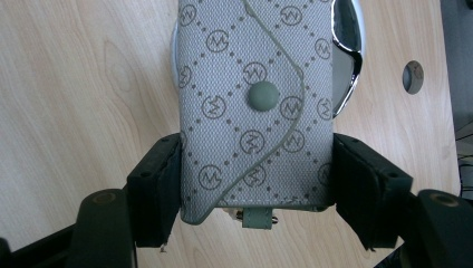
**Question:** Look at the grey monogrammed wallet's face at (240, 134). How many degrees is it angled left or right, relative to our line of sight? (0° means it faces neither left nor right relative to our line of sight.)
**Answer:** right by 3 deg

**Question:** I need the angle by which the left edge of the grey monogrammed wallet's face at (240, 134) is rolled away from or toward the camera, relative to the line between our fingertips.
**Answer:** toward by 1 deg

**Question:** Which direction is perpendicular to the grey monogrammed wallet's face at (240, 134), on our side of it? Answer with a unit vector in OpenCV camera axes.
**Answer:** (0.03, 0.03, -1.00)

